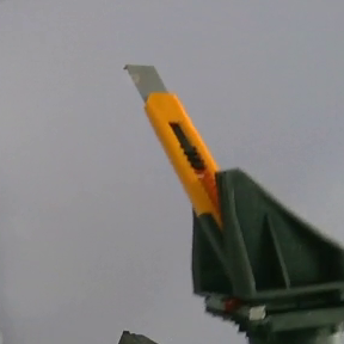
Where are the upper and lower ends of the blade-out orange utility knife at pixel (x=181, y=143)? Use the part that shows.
(x=138, y=58) and (x=221, y=226)
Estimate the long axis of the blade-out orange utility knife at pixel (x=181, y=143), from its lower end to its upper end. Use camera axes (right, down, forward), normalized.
[-0.41, -0.84, 0.35]
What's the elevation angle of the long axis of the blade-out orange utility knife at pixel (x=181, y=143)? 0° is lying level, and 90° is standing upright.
14°
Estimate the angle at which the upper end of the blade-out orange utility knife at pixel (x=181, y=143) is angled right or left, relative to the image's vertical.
26° left
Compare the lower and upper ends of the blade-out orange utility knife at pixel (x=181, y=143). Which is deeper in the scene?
The upper end
